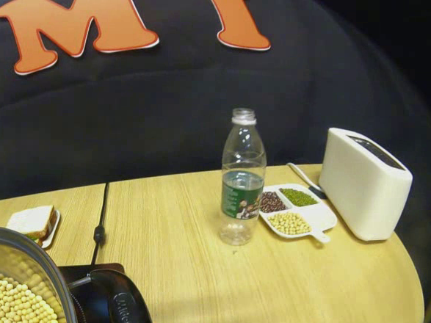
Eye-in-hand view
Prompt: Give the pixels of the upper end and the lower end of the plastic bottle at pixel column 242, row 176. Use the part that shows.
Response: column 241, row 108 and column 233, row 245

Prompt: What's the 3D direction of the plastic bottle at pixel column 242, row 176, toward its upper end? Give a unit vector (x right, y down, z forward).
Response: (0.01, -0.96, -0.26)

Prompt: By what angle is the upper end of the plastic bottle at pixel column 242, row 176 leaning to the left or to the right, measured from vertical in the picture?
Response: 3° right

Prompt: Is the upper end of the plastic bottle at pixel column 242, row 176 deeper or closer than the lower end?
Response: closer

